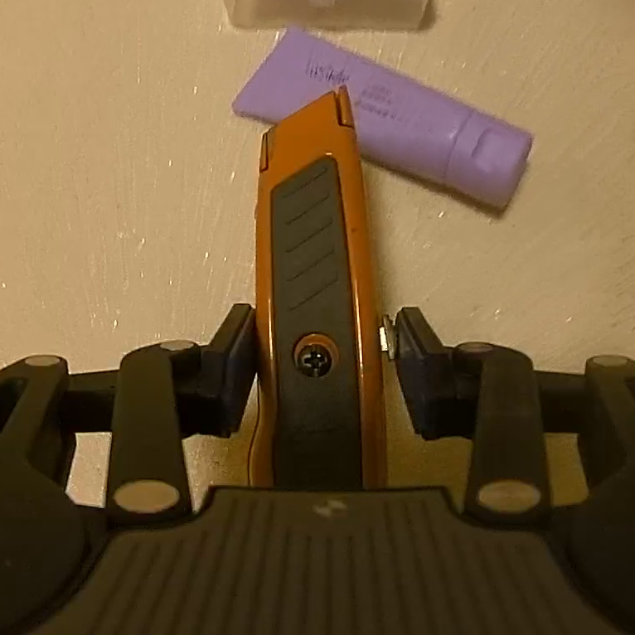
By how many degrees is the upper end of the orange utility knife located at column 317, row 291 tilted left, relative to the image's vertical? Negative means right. 3
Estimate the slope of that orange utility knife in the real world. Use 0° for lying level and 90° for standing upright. 4°
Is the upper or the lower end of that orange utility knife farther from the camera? upper
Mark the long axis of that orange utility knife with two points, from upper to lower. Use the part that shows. column 308, row 89 and column 326, row 491
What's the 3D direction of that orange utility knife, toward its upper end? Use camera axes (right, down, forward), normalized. (-0.04, -0.97, 0.24)
